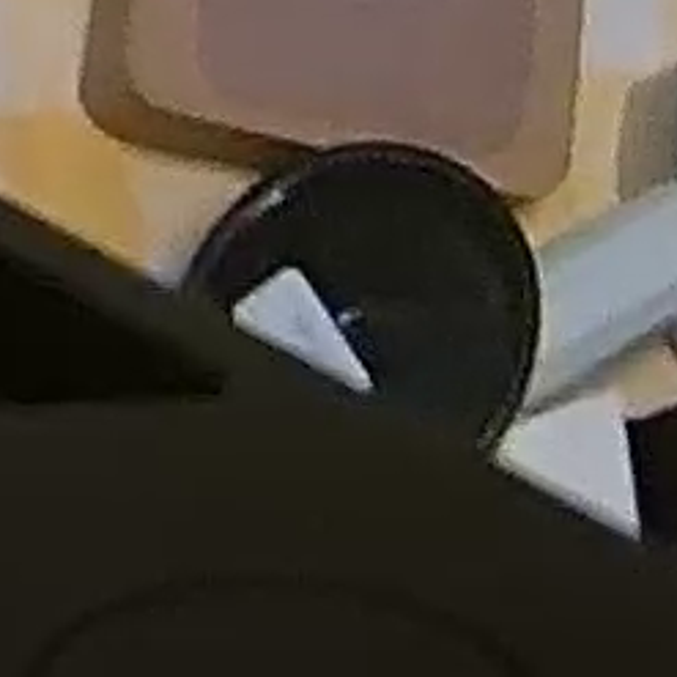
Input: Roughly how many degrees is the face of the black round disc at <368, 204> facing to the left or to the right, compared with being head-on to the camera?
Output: To the left by 1°
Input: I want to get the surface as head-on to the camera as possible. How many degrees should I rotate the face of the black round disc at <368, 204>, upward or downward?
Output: Turn it downward by 18°
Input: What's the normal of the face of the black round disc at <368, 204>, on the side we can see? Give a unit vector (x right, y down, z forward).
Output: (-0.01, -0.25, -0.97)
